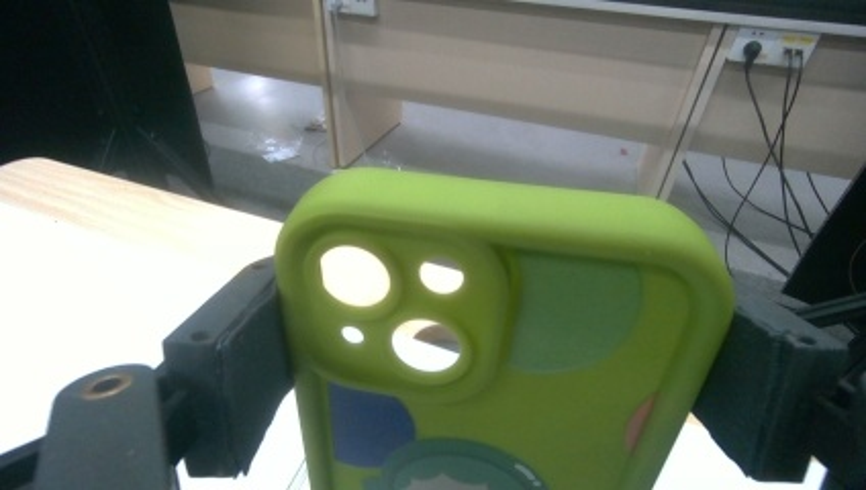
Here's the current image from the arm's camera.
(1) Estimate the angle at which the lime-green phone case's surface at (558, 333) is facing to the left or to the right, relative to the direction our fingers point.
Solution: left by 8 degrees
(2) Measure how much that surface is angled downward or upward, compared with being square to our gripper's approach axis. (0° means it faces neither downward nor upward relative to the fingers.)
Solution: down by 5 degrees
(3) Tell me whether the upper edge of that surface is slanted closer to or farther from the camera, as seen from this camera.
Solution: closer
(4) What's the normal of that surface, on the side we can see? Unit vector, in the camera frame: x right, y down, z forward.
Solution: [-0.14, 0.39, -0.91]
